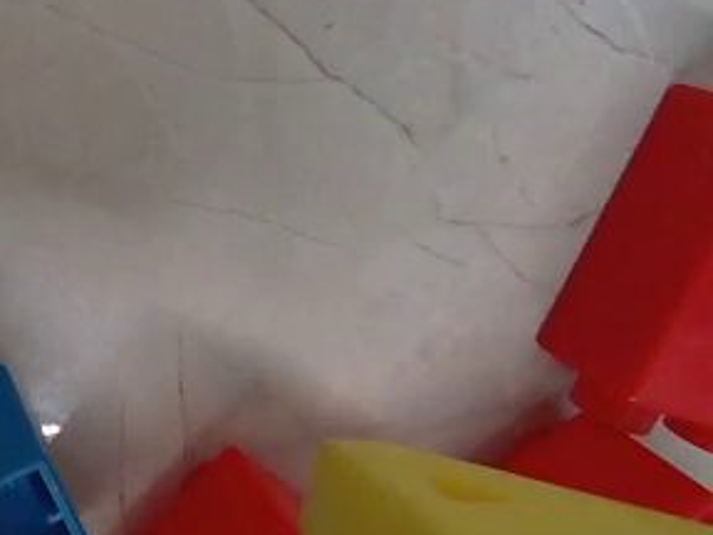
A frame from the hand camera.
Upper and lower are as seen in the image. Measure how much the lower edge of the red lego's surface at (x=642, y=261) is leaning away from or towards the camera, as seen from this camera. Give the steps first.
Normal (right, down, forward): [-0.71, -0.18, -0.68]
Result: 13 degrees towards
